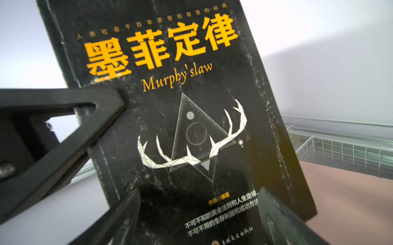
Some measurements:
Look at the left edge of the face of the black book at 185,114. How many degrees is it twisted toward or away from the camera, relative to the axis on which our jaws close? 10° toward the camera.
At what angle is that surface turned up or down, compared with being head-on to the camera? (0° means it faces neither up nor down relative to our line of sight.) 6° up.
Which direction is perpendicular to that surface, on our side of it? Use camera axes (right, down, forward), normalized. [0.17, -0.04, -0.98]
